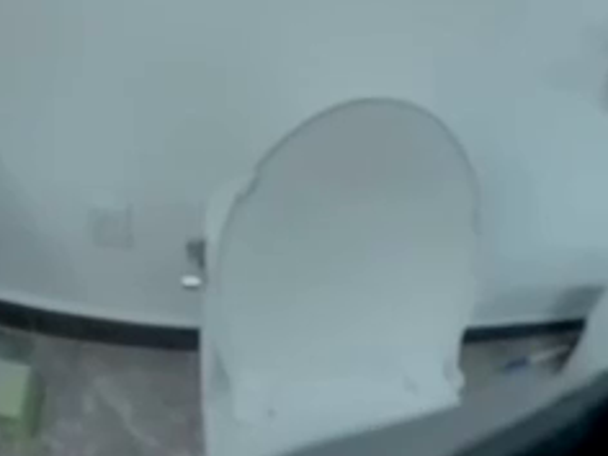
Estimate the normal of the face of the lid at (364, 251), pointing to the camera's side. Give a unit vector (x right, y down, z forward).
[0.05, 0.45, -0.89]
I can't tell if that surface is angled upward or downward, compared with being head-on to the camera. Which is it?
Down
